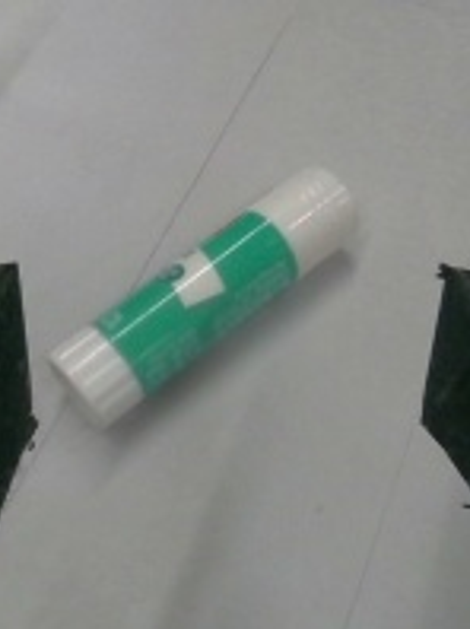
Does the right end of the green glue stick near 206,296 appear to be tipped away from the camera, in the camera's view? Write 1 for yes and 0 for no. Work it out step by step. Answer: Ends: right 346,190; left 72,397
Axis, left to right (right, down, forward): (0.74, -0.57, 0.36)
Result: 1
